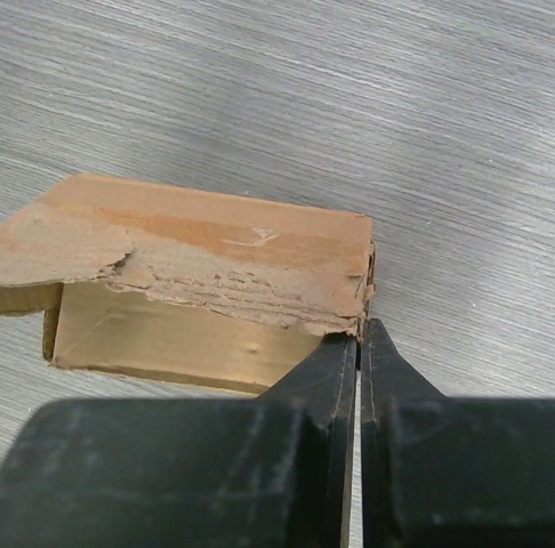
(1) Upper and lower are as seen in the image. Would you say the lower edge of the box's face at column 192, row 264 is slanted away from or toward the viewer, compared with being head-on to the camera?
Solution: toward the viewer
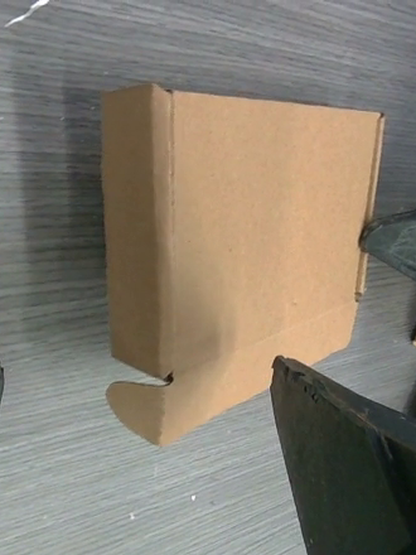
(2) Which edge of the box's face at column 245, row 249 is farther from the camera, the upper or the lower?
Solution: the lower edge
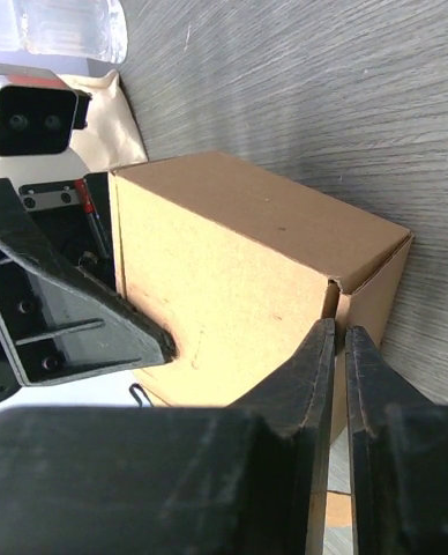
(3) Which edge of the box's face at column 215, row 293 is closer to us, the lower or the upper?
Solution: the upper edge
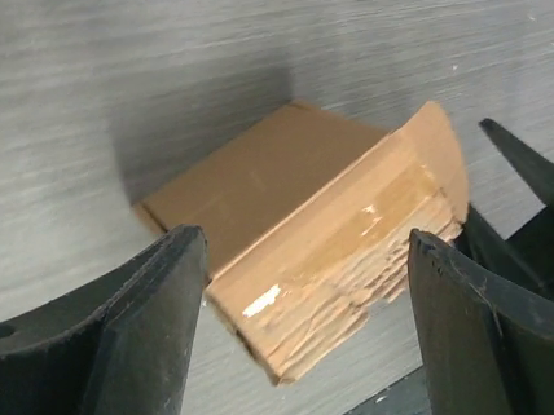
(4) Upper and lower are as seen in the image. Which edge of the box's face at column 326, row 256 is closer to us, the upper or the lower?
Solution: the upper edge
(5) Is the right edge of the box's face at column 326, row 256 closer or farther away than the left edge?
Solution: farther away
